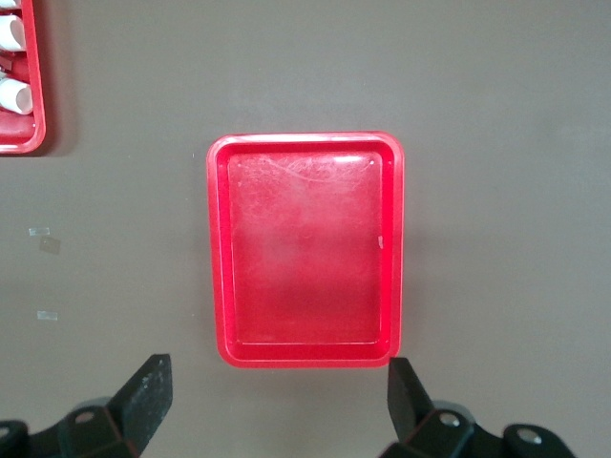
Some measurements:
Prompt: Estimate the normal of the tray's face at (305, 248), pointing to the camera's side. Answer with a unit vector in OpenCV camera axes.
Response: [-0.04, 0.14, -0.99]

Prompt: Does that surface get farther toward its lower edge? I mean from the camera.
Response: Yes

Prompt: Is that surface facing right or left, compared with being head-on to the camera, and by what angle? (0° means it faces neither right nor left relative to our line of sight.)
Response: 2 degrees left

